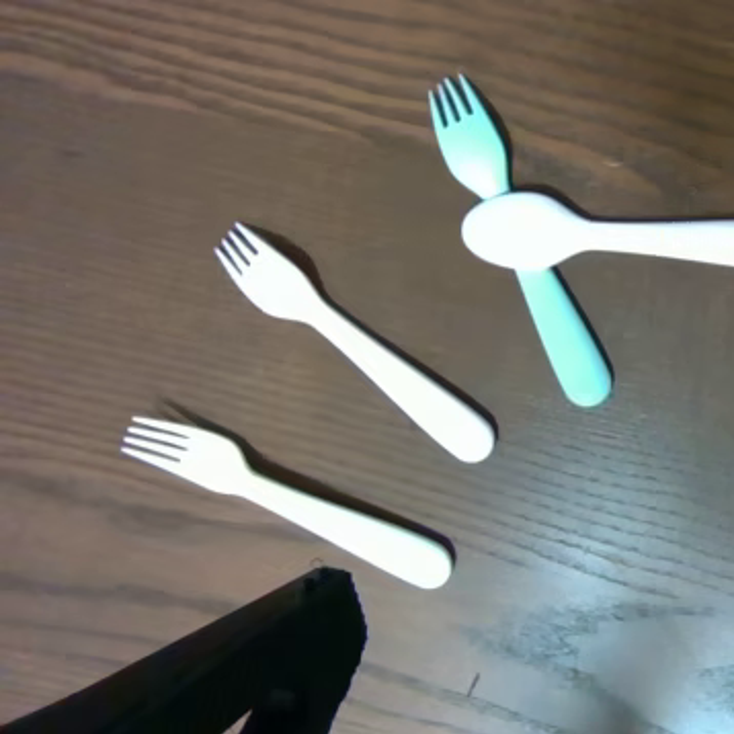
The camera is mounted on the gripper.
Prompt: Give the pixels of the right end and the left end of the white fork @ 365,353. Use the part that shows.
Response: 491,451 and 220,239

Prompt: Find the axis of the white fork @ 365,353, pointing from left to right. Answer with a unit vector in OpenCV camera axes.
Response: [0.72, 0.61, -0.33]

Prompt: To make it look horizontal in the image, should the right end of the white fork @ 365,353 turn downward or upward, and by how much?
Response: Turn it 38 degrees up

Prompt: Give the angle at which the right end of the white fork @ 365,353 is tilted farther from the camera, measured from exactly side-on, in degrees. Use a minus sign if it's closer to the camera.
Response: -21

